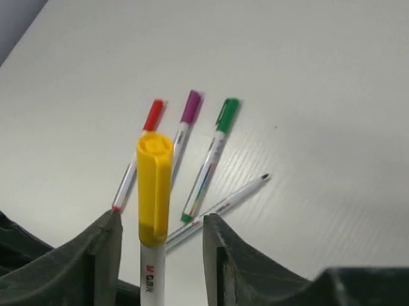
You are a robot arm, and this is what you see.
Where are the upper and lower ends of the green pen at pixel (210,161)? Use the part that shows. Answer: (234,97) and (186,223)
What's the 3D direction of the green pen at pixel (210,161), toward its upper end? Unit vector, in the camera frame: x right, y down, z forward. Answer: (0.34, -0.90, 0.28)
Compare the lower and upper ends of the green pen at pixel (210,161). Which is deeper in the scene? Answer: upper
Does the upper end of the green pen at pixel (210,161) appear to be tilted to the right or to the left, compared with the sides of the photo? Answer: right
